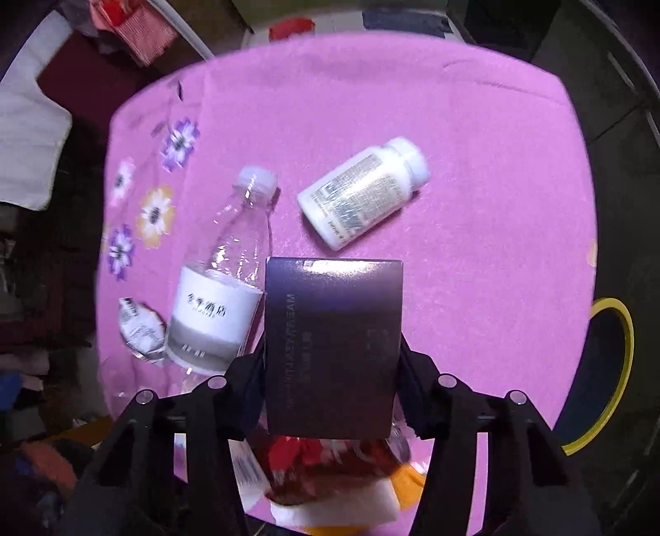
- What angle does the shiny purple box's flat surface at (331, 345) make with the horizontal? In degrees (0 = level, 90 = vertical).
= 11 degrees.
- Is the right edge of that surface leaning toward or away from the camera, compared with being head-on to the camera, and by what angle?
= 1 degree toward the camera.
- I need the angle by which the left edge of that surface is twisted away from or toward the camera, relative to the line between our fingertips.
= 2 degrees away from the camera.
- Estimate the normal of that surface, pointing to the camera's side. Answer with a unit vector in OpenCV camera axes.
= [-0.02, -0.10, -0.99]
